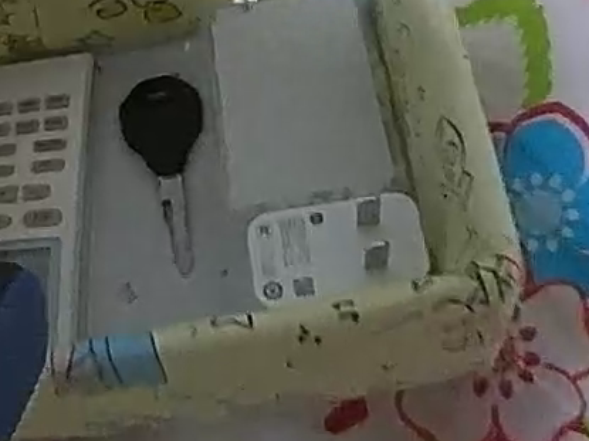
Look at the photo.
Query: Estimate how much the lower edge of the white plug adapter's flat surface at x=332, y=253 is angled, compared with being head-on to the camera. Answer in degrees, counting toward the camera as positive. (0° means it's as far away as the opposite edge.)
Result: 21
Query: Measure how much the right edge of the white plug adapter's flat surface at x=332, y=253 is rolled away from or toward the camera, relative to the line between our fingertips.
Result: 5° toward.
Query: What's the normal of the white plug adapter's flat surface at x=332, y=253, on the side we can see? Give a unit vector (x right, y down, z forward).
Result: [-0.11, -0.40, -0.91]
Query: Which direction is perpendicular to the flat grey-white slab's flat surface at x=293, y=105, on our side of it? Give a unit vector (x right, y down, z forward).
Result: [-0.08, -0.36, -0.93]
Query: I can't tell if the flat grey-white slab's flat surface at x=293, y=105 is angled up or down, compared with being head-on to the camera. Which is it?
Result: Up.
